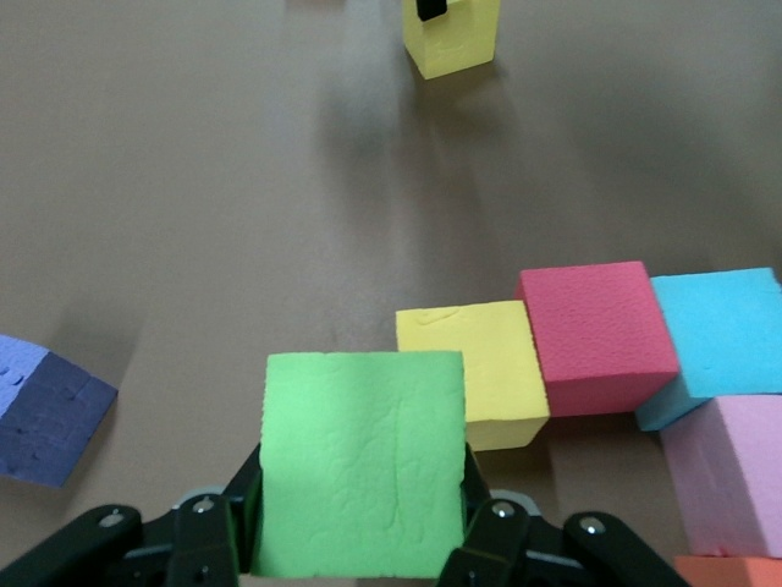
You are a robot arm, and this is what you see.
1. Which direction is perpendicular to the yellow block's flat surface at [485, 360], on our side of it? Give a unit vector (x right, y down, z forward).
(-0.06, -0.50, -0.86)
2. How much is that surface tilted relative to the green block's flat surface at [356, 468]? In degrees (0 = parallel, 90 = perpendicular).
6°
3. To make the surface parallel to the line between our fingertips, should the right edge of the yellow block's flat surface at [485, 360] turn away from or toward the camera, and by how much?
Turn it 2° away from the camera
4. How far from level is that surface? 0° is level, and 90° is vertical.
1°
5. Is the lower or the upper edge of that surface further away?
Upper
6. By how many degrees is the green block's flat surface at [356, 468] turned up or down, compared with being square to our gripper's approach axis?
28° up
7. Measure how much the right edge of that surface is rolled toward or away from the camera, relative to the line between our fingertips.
1° toward
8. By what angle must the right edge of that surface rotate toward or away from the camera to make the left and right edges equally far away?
Turn it 6° away from the camera
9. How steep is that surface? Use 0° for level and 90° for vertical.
6°
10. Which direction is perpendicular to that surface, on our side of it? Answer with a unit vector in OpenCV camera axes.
(-0.04, -0.41, -0.91)
